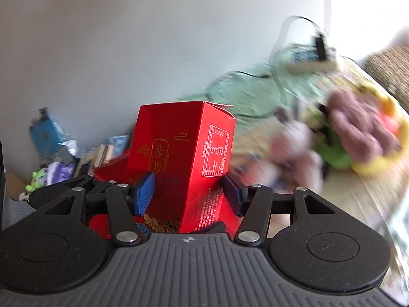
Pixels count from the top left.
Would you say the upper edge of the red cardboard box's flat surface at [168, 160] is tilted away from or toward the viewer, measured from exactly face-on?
away
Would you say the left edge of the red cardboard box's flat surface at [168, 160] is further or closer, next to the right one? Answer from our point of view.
further
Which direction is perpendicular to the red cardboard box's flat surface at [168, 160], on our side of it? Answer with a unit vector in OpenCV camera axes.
x=-0.56, y=-0.13, z=-0.81
